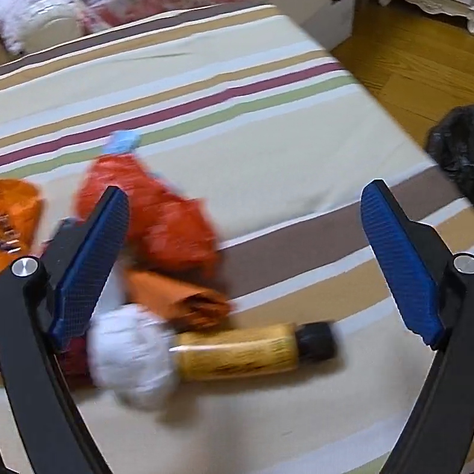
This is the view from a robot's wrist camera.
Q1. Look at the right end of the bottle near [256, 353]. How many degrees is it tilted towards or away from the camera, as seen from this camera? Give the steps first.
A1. Ends: right [338, 340]; left [174, 359]
Axis, left to right (right, down, forward): x=0.99, y=-0.10, z=0.01
Result: Away by 1°.

